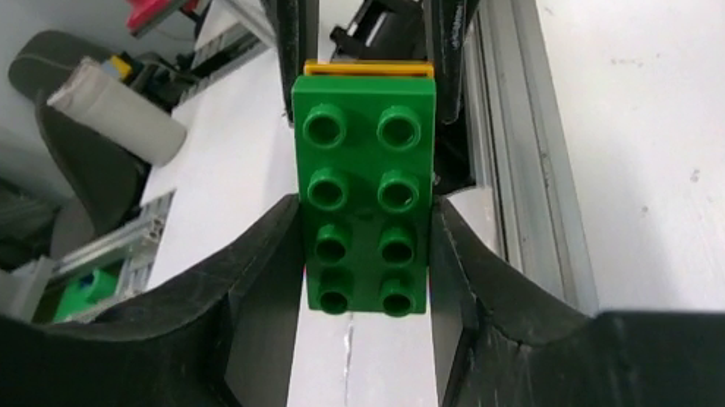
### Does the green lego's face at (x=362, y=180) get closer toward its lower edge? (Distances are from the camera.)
nope

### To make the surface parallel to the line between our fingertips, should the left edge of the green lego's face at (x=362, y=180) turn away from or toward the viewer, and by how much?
turn it toward the viewer by 3 degrees

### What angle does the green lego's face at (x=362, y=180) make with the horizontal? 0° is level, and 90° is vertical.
69 degrees

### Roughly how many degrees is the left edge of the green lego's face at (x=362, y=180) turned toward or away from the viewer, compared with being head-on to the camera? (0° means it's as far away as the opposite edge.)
away by 6 degrees

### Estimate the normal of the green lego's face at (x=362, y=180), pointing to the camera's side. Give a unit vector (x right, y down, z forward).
[-0.10, 0.53, -0.85]

